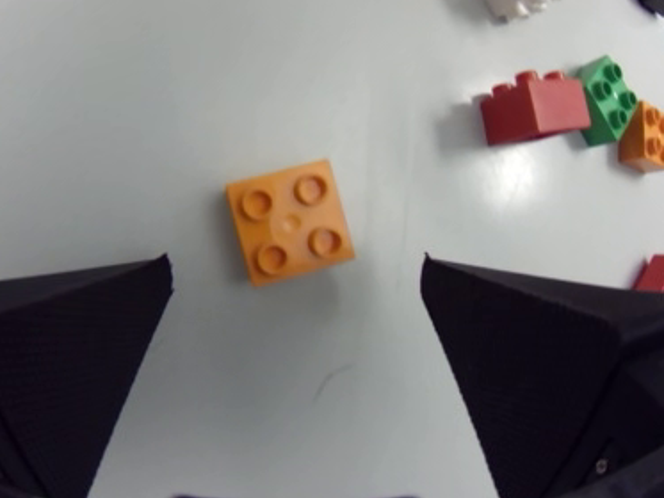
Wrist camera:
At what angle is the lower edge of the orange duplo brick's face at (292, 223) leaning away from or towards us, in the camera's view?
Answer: Away by 2 deg.
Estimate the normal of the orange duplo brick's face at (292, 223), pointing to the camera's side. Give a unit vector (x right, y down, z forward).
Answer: (0.22, 0.10, -0.97)
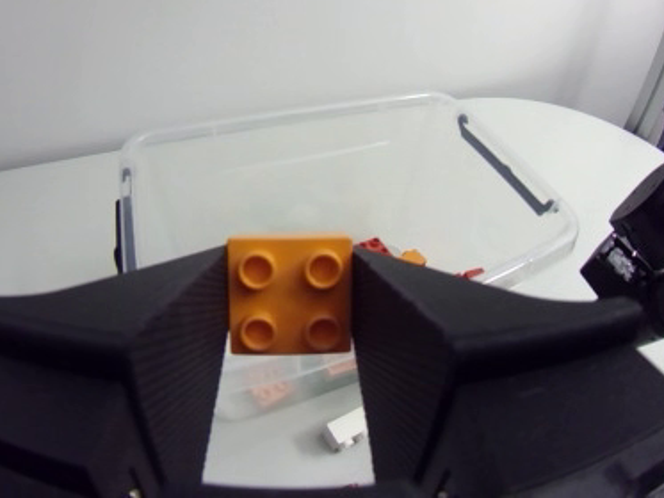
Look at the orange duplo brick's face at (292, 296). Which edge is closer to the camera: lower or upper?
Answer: Upper.
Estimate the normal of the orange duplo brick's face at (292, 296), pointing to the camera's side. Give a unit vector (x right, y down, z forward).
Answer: (0.11, 0.14, -0.98)
